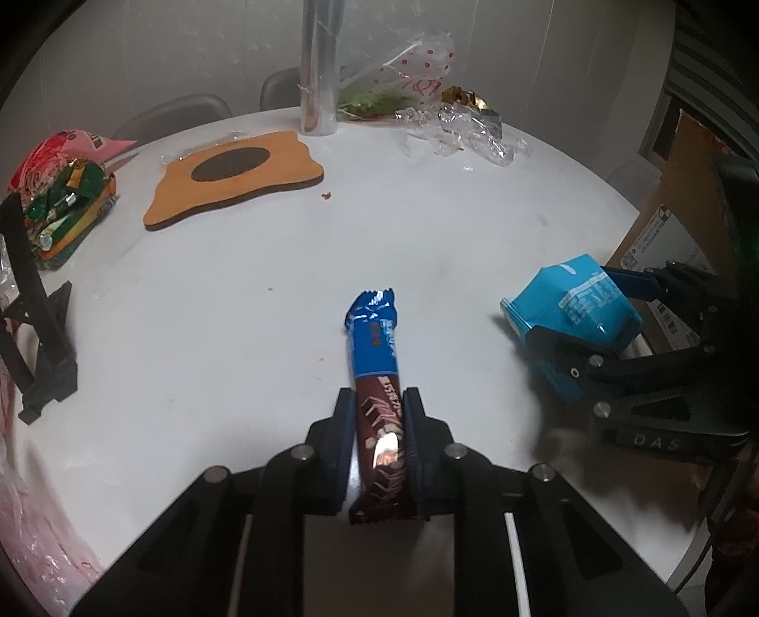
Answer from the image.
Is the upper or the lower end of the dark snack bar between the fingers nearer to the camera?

Lower

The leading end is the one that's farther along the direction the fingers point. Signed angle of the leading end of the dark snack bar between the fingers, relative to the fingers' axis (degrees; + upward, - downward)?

34

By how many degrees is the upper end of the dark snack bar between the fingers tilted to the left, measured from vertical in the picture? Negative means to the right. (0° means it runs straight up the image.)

3

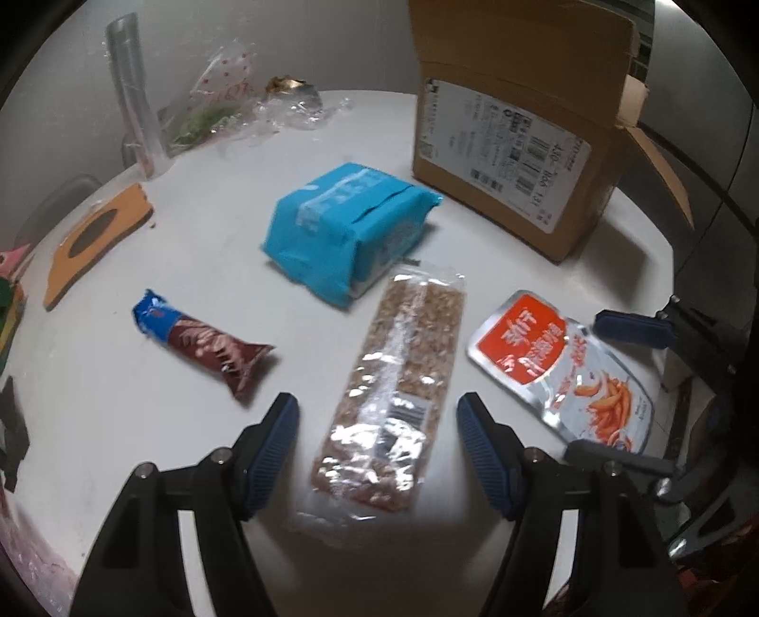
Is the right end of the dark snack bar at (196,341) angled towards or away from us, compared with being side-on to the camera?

Towards

